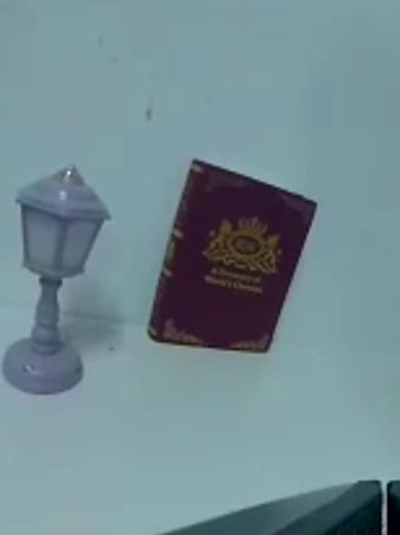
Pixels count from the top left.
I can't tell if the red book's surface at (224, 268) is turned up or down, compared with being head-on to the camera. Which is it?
down

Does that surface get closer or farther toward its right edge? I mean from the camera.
farther

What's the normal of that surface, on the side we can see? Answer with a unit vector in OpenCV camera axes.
x=0.16, y=0.29, z=-0.94

